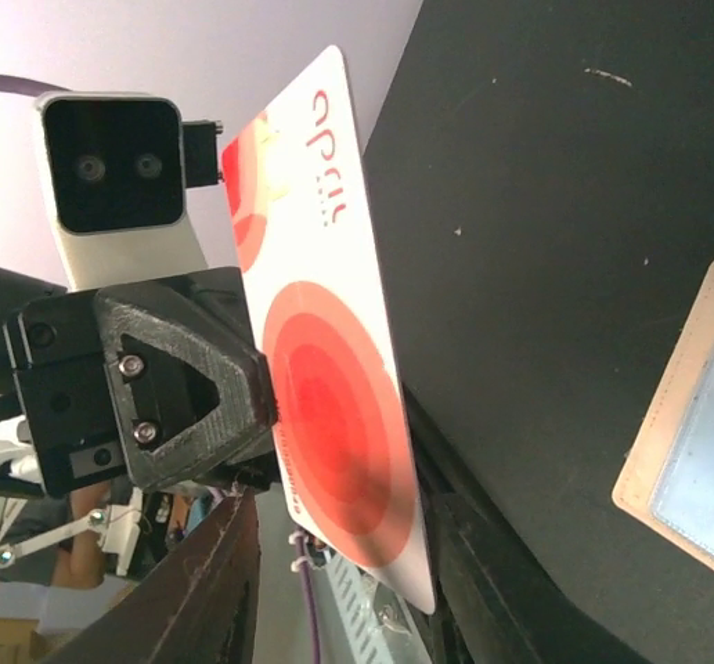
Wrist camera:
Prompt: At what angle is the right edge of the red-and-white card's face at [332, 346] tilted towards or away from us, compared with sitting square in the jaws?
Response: 55 degrees towards.

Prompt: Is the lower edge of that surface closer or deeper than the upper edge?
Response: Deeper.

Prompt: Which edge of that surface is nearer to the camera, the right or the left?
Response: Right.

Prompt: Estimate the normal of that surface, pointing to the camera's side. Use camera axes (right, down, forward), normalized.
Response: x=-0.80, y=0.22, z=-0.56

